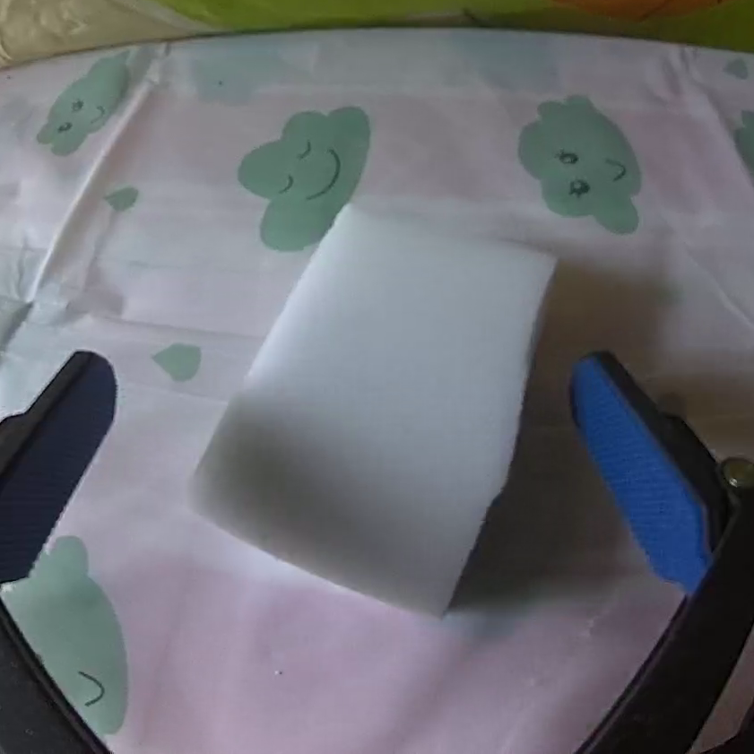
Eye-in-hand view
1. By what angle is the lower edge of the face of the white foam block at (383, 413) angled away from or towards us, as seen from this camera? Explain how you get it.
Normal (right, down, forward): [-0.05, -0.34, -0.94]
Result: 16° towards
